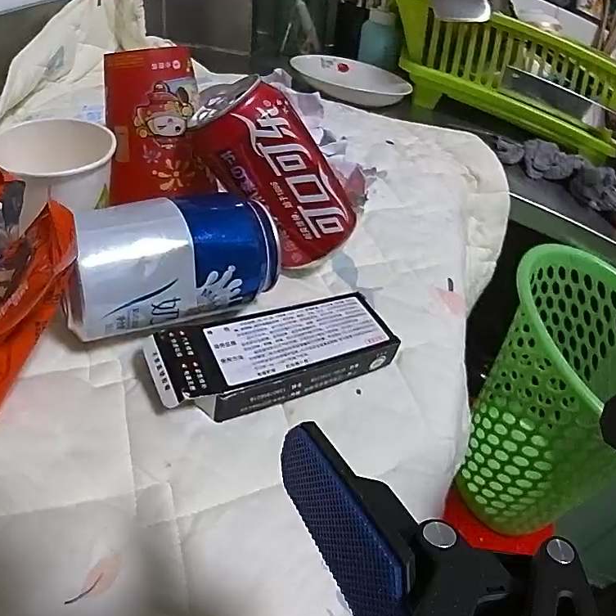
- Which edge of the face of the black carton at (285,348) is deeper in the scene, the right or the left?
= Right.
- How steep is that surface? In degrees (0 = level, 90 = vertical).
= 2 deg.
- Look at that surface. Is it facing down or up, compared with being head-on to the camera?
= Up.
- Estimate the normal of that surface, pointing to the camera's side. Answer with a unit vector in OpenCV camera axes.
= (0.23, -0.71, -0.66)
